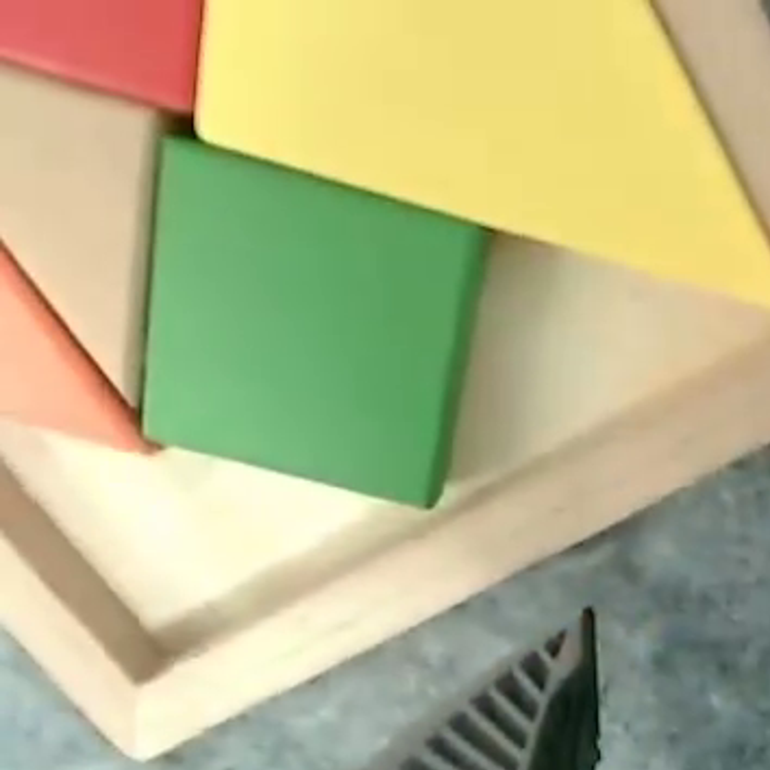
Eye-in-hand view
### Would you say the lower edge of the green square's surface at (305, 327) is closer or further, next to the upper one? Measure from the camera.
further

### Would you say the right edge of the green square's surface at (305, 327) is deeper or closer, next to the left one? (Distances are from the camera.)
closer

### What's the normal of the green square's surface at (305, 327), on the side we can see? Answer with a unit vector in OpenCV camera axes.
x=-0.29, y=0.23, z=-0.93

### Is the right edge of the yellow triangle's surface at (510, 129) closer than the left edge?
yes

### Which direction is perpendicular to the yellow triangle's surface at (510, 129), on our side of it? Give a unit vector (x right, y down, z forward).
x=-0.27, y=0.26, z=-0.93

